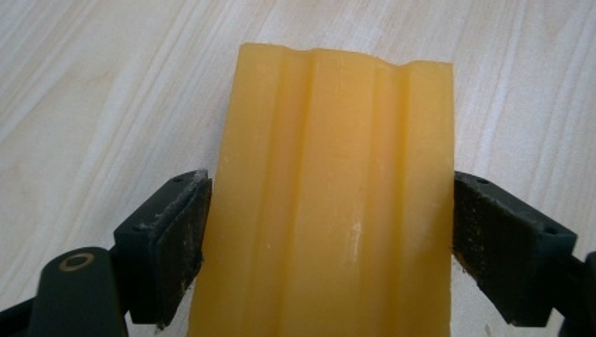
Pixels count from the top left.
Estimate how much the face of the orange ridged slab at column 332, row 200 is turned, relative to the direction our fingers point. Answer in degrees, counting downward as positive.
-31

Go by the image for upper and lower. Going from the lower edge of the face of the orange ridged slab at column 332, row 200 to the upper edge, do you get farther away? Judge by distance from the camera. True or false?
true

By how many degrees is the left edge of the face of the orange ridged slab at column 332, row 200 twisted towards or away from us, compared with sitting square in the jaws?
1 deg away from us

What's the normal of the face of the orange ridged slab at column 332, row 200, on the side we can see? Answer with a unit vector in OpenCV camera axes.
x=-0.01, y=-0.24, z=-0.97

